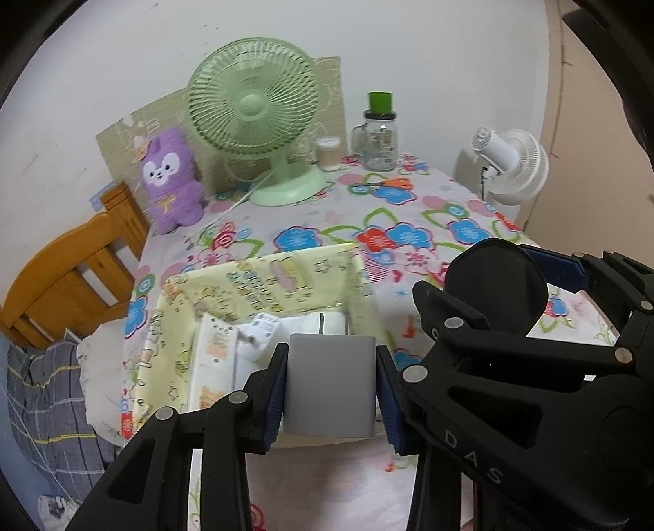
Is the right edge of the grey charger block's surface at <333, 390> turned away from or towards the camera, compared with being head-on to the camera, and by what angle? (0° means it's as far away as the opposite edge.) 5 degrees towards
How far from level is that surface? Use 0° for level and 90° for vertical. 15 degrees
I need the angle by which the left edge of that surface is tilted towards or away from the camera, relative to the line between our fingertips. 7 degrees away
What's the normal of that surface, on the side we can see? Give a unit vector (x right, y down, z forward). (-0.11, -0.50, -0.86)
